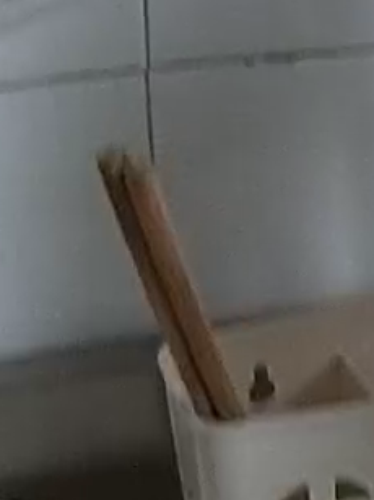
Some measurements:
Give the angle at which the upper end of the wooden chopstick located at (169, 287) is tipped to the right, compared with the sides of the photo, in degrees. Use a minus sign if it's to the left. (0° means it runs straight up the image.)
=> -22
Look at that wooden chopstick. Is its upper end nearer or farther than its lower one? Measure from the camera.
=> Nearer
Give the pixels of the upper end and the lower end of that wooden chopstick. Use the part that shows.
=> (116, 147) and (227, 426)
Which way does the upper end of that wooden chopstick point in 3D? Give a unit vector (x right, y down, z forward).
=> x=-0.26, y=-0.70, z=-0.67
